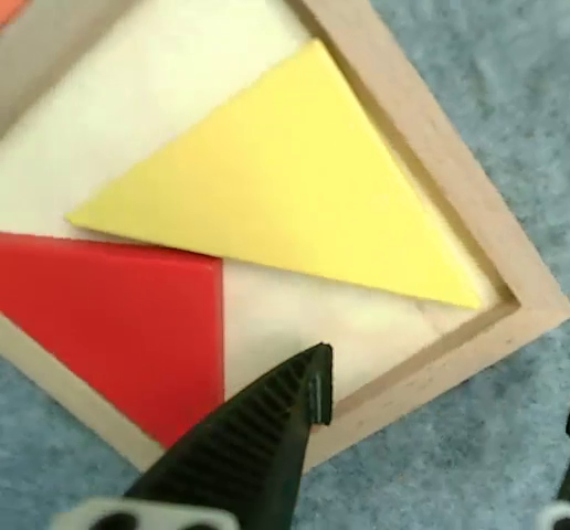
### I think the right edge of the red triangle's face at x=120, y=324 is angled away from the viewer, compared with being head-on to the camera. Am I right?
No.

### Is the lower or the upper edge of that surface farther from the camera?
Lower.

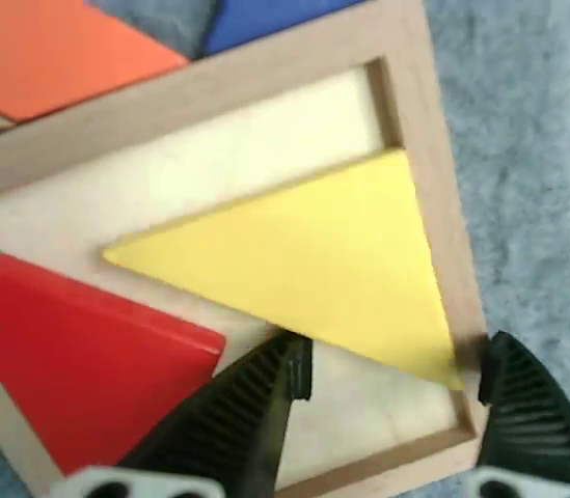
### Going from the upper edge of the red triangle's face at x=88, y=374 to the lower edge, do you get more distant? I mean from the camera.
Yes.

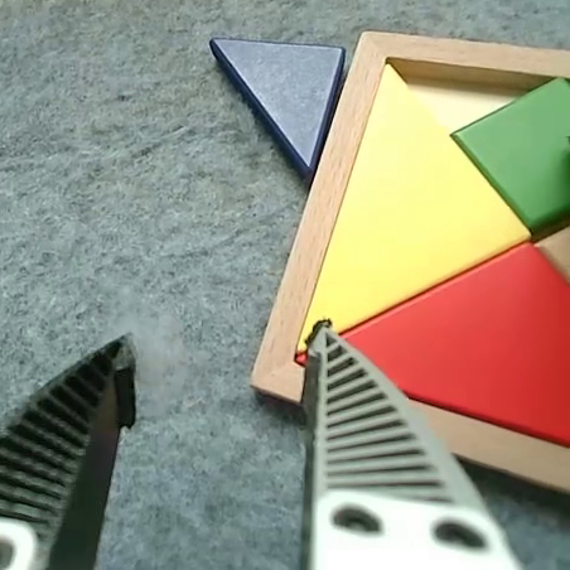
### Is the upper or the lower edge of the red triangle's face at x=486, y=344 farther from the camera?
Upper.

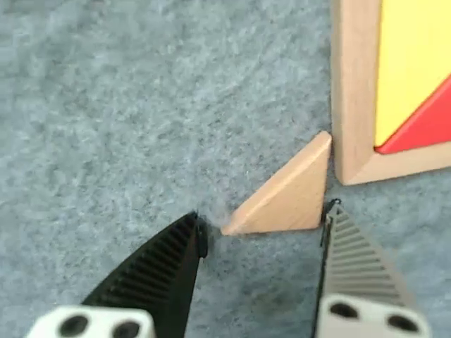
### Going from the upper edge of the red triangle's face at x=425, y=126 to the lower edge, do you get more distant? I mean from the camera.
Yes.

